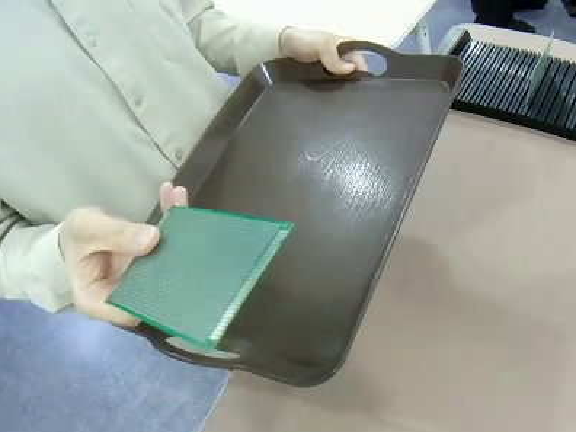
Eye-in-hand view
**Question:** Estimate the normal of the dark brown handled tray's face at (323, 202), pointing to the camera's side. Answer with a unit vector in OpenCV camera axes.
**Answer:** [-0.40, -0.58, -0.71]

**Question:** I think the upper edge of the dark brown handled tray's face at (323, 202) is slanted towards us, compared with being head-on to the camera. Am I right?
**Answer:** No.

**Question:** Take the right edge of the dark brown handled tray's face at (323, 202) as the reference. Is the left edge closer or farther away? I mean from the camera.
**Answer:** Farther away.

